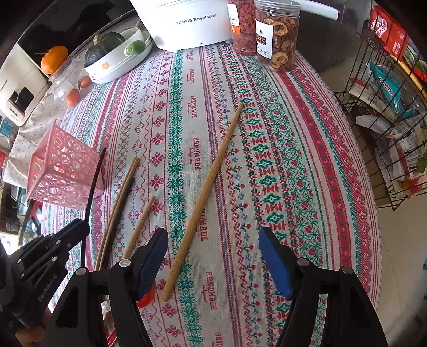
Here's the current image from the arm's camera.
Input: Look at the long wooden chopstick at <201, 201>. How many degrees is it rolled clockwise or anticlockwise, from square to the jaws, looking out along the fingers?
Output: 23° clockwise
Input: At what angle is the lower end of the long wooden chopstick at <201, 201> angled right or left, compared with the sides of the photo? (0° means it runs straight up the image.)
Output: 22° left
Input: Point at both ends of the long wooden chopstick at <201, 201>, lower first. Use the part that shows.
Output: <163, 301> and <242, 102>
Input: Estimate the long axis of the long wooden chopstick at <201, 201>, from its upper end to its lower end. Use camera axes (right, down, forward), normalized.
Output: [-0.36, 0.89, -0.27]
